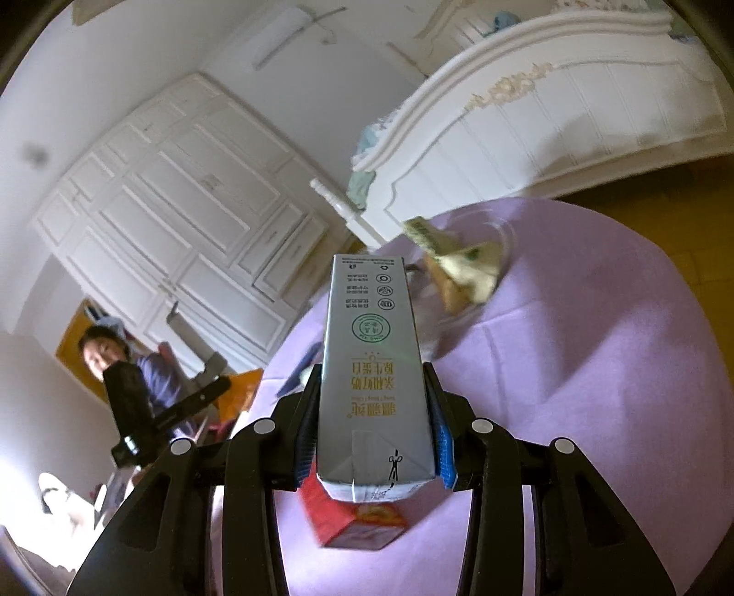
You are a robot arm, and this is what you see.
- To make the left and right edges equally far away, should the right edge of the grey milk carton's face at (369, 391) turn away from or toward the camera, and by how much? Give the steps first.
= Normal (right, down, forward): x=0.01, y=-0.70, z=-0.72
Result: turn it 1 degree toward the camera
